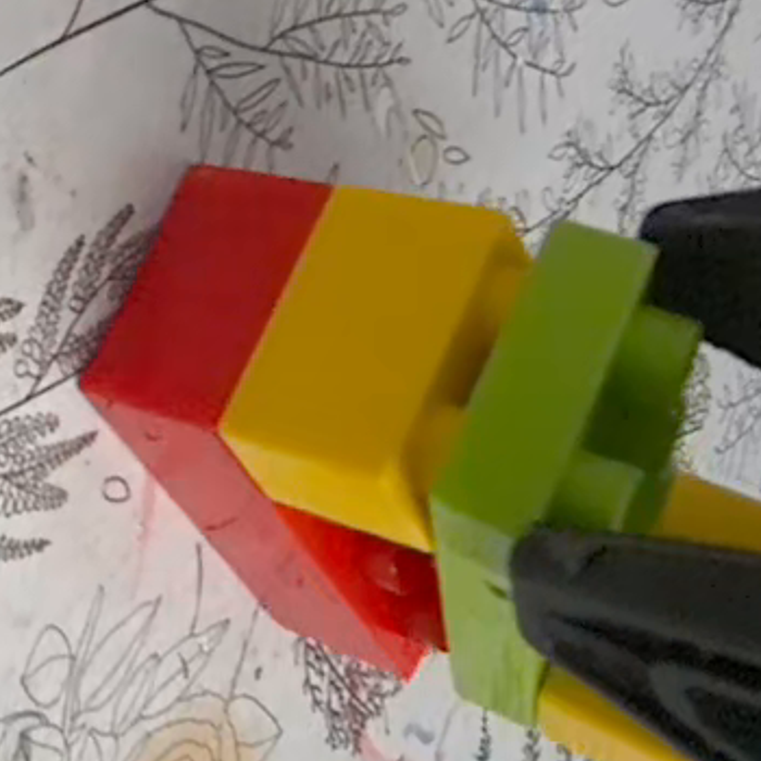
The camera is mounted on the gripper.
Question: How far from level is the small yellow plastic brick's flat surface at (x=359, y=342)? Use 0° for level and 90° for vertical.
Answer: 84°

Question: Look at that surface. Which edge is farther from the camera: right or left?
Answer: Left

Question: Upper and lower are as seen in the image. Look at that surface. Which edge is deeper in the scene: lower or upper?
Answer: Upper

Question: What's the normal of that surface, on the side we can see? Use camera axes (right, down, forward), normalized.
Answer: [-0.20, -0.46, -0.86]

